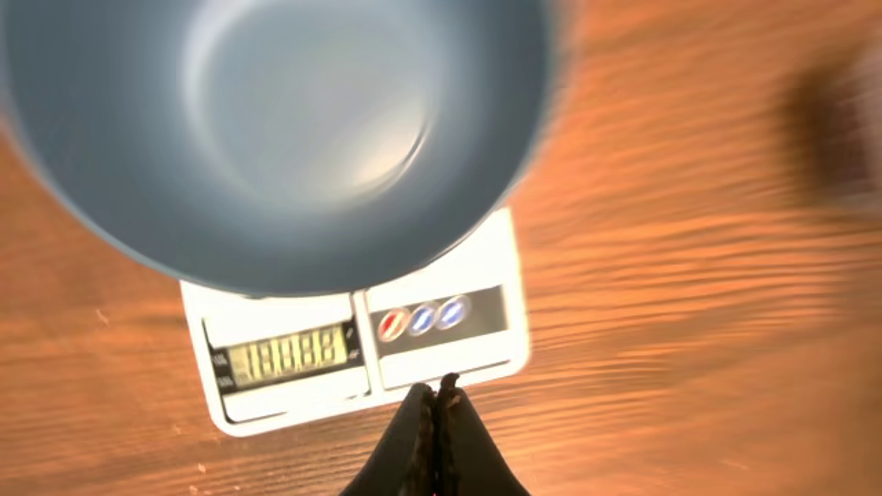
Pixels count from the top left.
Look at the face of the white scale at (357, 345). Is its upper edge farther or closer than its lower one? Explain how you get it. Normal (right, down, forward): (0.15, 0.07, -0.99)
Result: closer
